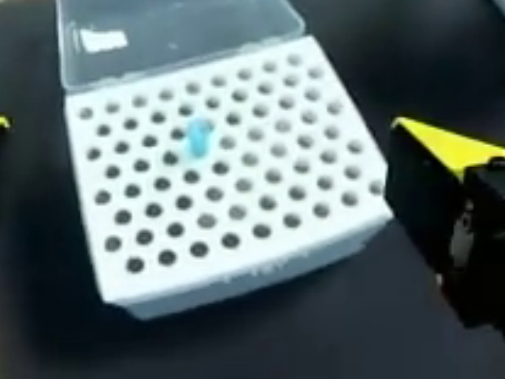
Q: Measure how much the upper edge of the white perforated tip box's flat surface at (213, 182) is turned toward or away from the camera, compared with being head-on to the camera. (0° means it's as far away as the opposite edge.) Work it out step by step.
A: Normal (right, down, forward): x=0.07, y=-0.41, z=-0.91
Result: away from the camera by 25°
